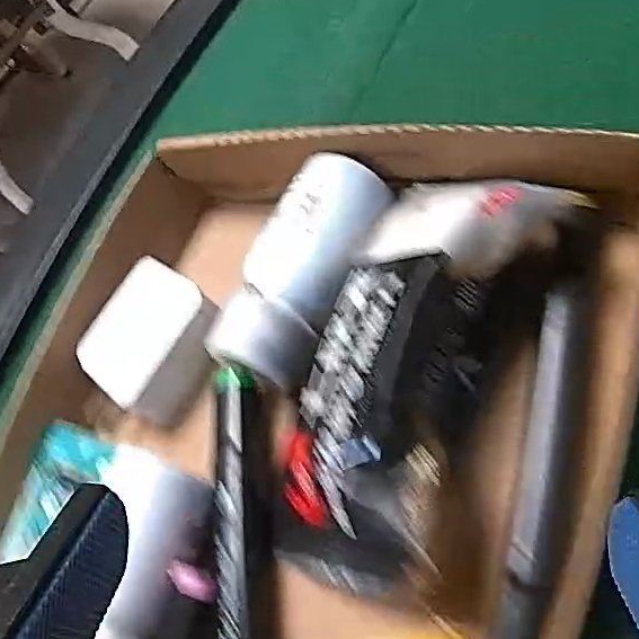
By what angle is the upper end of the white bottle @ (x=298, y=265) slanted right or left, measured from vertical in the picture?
right by 26°
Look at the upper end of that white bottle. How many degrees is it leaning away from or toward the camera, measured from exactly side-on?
away by 16°
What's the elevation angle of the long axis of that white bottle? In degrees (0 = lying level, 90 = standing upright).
4°
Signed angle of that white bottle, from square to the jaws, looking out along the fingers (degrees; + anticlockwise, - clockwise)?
-26
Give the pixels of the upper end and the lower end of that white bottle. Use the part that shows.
(x=350, y=158) and (x=246, y=373)
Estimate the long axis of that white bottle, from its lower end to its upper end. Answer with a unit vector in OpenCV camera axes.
x=0.41, y=-0.89, z=0.21
